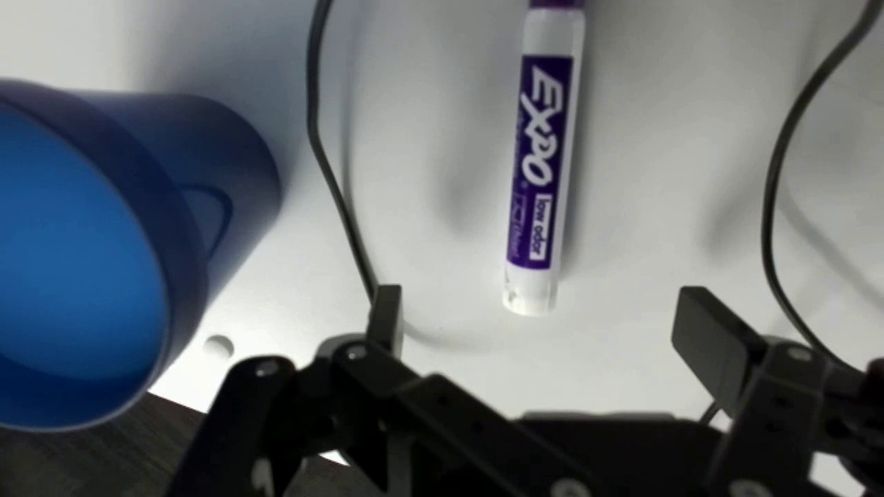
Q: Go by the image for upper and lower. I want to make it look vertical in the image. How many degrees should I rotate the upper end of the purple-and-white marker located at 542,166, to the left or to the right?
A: Turn it 4° to the left
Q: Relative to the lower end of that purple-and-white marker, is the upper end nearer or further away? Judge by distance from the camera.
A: Nearer
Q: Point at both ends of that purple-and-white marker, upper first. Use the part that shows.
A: 552,0 and 533,315
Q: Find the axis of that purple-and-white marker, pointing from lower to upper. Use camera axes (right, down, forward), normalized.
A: [0.00, -0.95, -0.32]
